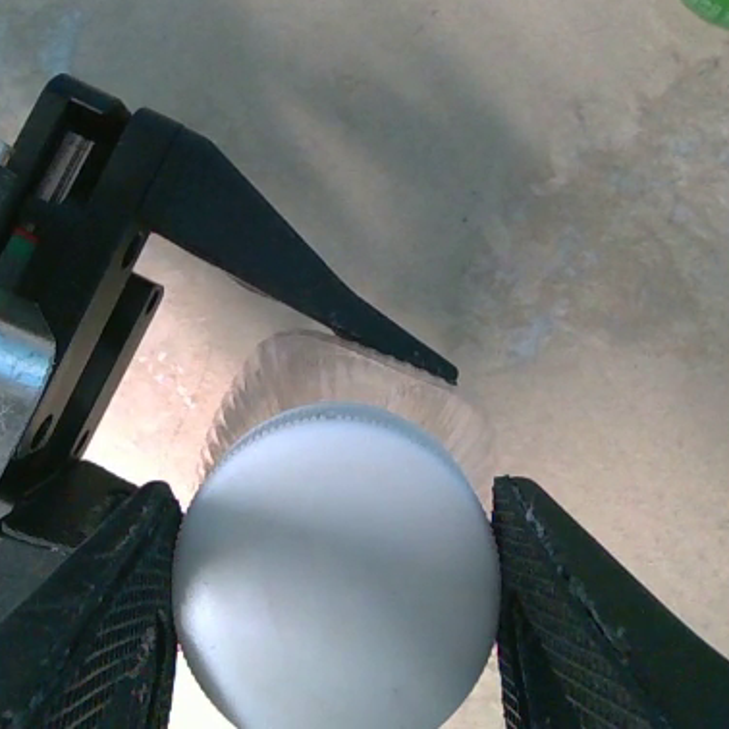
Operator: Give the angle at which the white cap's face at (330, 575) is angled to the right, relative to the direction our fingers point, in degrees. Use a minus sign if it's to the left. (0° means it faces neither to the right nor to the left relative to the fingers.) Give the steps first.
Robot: Normal (right, down, forward): x=0.05, y=-0.10, z=-0.99
Fingers: x=-0.03, y=-0.58, z=0.81
Result: 2
